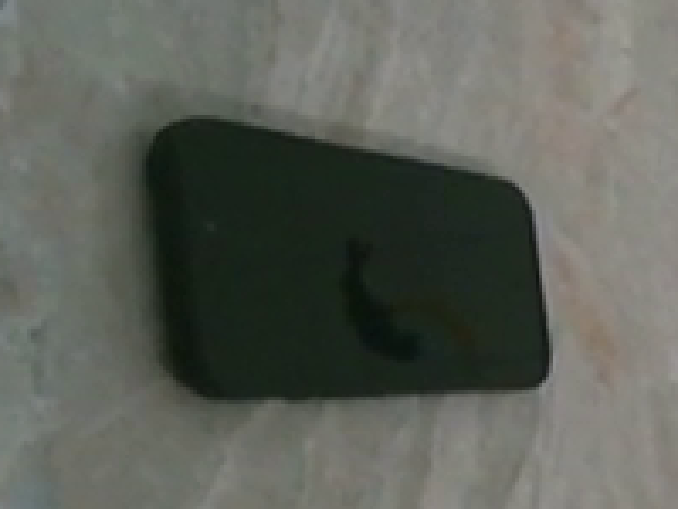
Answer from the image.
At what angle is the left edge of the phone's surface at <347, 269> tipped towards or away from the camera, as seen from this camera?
48° towards
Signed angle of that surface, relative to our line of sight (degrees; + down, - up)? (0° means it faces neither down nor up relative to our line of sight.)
-11
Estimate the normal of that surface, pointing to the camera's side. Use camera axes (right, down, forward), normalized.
(0.74, -0.13, -0.66)
